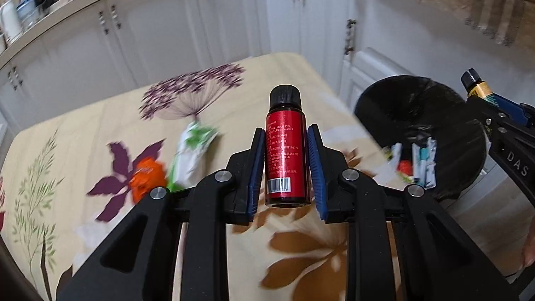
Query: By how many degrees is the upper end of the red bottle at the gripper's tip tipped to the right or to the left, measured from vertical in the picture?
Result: 3° to the left
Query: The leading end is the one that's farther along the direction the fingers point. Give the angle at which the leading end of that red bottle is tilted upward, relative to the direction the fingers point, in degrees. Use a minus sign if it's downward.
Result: 37
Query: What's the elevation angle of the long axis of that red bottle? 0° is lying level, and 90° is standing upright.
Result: 14°
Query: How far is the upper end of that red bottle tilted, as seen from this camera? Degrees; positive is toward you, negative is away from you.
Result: -22
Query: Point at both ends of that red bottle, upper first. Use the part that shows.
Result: (283, 85) and (290, 207)
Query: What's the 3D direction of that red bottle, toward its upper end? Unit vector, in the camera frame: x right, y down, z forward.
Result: x=-0.01, y=-0.94, z=0.33
